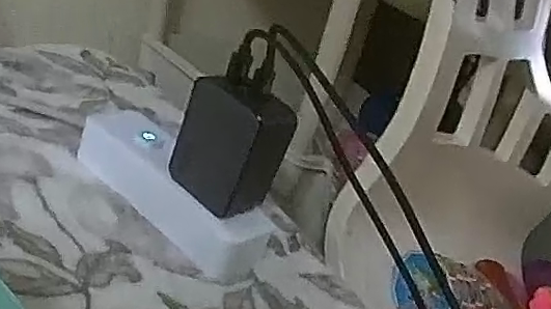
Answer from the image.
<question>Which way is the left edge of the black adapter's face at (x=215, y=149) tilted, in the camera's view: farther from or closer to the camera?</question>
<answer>Farther from the camera</answer>
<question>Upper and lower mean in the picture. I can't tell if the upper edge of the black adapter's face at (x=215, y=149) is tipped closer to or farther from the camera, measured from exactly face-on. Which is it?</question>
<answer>Closer to the camera</answer>
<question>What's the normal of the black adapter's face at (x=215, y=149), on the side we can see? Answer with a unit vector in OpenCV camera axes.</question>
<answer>x=-0.49, y=0.19, z=-0.85</answer>
